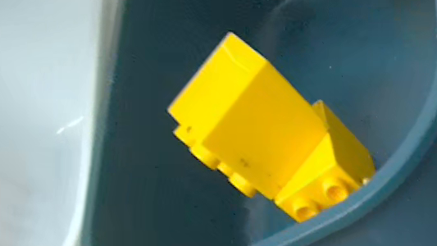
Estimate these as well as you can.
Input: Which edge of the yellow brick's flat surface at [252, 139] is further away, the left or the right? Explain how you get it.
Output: Normal (right, down, forward): (0.19, 0.25, -0.95)
Result: The right edge.
